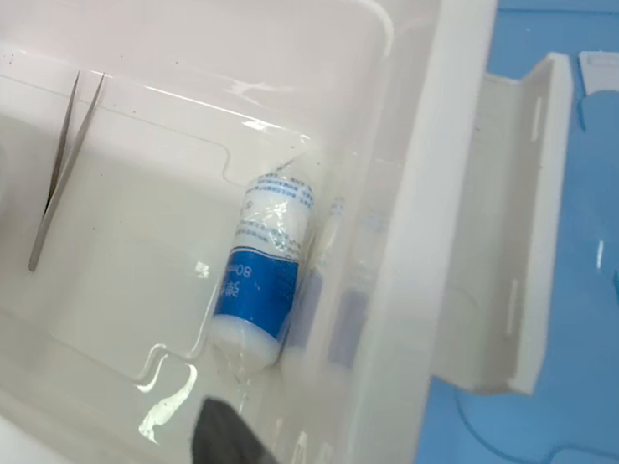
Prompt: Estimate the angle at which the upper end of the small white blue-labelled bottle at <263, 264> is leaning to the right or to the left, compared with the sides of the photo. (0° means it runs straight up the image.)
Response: 14° to the right

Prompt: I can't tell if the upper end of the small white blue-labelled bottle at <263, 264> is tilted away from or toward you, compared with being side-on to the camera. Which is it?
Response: Away from me

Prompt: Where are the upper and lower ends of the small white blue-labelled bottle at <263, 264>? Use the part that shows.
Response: <290, 162> and <236, 372>

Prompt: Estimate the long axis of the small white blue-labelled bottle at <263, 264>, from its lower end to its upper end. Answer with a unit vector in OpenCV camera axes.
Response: [0.24, -0.89, 0.39]

